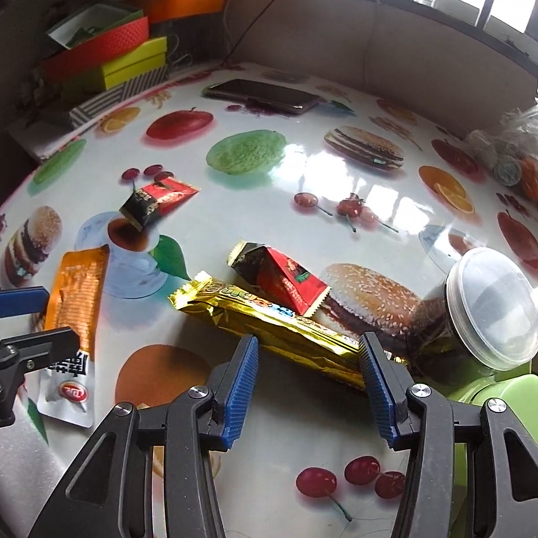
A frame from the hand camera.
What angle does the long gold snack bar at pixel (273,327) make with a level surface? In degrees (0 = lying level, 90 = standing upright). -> 0 deg
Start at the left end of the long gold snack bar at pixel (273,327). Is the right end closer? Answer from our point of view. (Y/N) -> Y
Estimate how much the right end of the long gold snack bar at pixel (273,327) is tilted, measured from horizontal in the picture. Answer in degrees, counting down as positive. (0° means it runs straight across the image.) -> 26
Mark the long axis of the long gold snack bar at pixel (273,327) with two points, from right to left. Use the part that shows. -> (370,371) and (179,276)
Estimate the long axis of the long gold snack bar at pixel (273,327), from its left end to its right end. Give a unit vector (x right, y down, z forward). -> [0.88, 0.41, -0.23]
